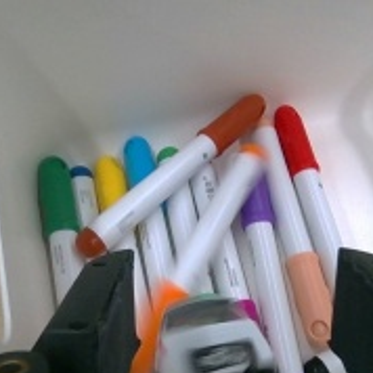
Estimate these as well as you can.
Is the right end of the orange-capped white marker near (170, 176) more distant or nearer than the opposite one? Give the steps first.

Ends: right (262, 99); left (80, 252)
Axis, left to right (right, down, forward): x=0.72, y=-0.61, z=0.32
Result: more distant

